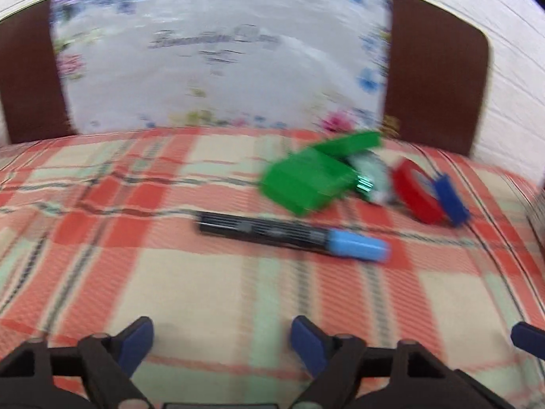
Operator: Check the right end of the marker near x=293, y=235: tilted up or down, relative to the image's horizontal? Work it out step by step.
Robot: Ends: right x=389, y=252; left x=197, y=221
Result: down
